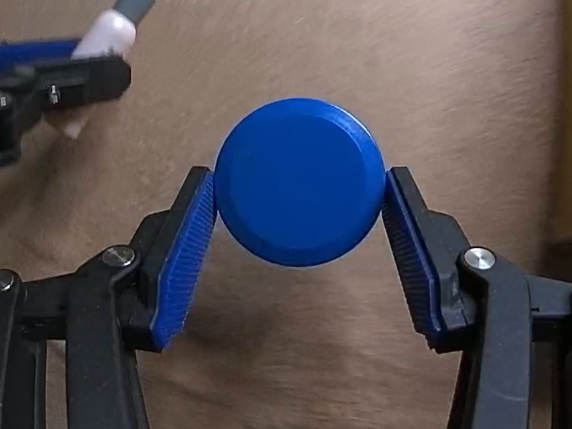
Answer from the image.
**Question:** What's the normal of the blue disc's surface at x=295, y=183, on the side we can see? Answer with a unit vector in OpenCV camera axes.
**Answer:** (-0.07, 0.04, -1.00)

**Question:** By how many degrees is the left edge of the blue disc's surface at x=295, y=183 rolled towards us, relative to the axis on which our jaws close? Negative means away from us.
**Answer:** -3

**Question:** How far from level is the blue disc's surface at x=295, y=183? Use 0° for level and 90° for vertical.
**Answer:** 11 degrees.

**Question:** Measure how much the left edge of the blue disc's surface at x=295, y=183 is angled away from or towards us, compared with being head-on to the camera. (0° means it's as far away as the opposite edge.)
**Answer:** 3 degrees away from us.

